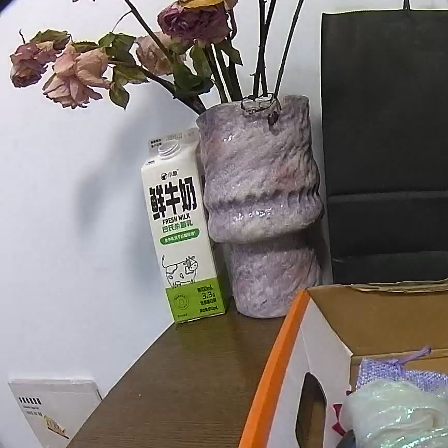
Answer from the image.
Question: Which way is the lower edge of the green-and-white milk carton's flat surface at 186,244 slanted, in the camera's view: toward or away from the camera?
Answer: Away from the camera.

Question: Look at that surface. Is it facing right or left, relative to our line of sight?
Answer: Left.

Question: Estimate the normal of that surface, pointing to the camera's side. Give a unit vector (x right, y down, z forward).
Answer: (-0.18, 0.15, -0.97)

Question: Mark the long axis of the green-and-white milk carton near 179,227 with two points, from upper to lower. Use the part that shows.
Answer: 167,134 and 201,319

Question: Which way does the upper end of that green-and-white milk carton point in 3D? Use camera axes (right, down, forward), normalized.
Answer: (-0.20, -0.97, -0.11)

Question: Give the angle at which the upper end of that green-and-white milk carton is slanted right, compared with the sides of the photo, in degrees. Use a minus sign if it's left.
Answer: -10

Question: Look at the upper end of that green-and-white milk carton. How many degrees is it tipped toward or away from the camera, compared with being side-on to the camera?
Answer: 5° toward the camera.

